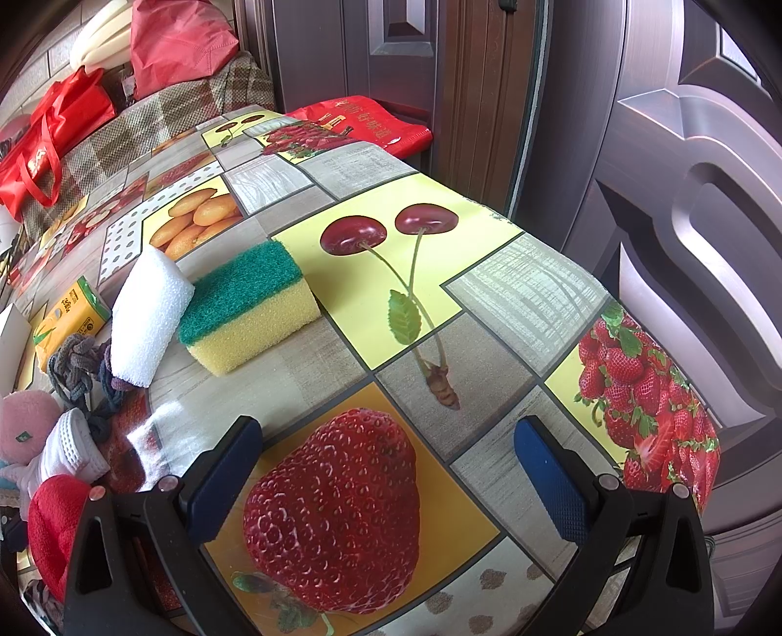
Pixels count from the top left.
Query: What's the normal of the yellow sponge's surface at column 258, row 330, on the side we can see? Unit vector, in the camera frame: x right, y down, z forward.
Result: (0.58, 0.58, -0.57)
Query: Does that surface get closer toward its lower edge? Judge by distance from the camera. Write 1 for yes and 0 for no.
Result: 0
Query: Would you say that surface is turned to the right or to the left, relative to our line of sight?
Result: Right
